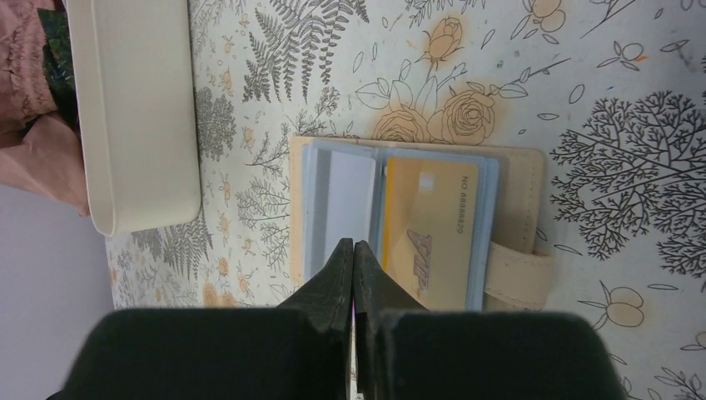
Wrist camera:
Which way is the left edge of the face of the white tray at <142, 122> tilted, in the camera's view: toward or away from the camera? Toward
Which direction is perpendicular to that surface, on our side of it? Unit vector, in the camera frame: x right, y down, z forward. x=0.76, y=0.03, z=-0.65
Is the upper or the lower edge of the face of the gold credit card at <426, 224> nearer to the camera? Upper
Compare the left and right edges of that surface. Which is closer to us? Right
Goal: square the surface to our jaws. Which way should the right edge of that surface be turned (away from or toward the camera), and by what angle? Turn it 49° away from the camera
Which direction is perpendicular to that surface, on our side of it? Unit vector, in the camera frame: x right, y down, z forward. x=-0.77, y=0.08, z=-0.64
